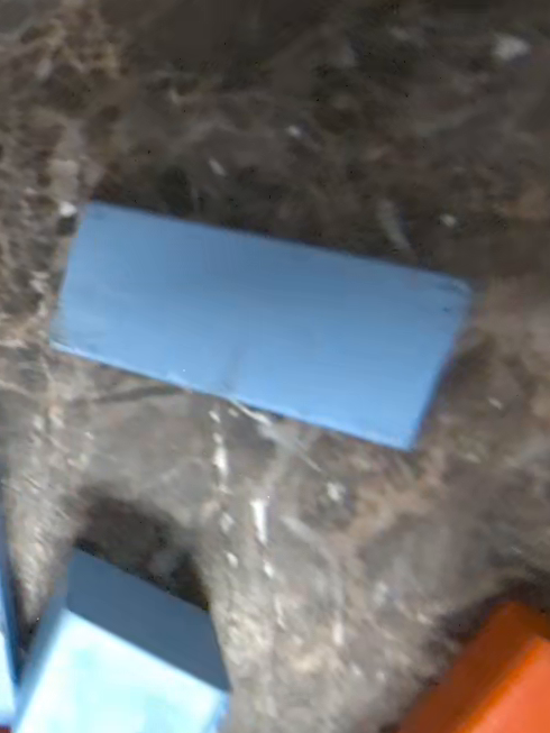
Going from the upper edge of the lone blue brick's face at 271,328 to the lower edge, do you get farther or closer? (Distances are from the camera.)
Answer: Farther.
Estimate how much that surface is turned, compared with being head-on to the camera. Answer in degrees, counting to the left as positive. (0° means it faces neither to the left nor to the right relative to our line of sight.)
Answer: -9
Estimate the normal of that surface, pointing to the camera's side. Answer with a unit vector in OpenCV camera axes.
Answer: x=0.15, y=0.21, z=-0.96
